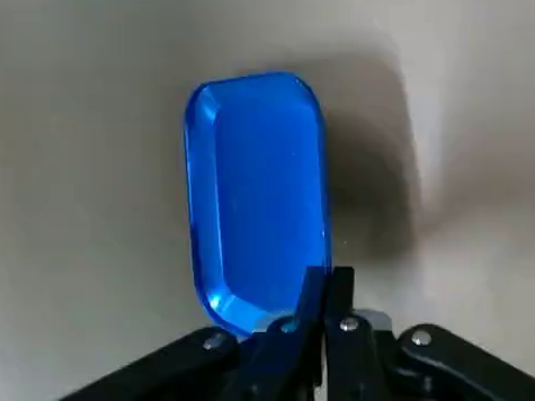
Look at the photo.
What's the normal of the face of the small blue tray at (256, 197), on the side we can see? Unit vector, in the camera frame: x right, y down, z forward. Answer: (-0.45, 0.21, -0.87)
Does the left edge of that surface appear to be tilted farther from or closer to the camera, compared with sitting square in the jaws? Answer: farther
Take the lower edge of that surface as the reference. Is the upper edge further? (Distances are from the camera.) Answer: no
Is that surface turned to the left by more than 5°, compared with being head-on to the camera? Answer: yes
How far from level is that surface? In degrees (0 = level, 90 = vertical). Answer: 12°
